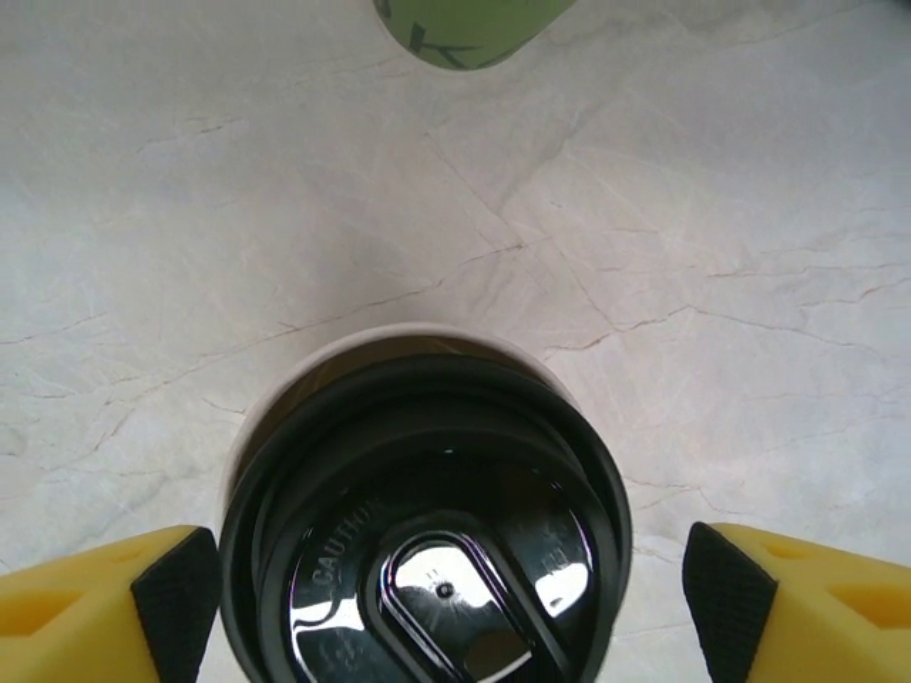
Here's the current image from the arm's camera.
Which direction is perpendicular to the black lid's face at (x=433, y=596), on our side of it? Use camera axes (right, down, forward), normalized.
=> (0.21, 0.10, -0.97)
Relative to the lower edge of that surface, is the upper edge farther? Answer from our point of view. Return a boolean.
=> False
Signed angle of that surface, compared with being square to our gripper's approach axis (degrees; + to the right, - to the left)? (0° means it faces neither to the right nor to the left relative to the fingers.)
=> 12
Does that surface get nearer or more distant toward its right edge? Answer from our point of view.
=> More distant.
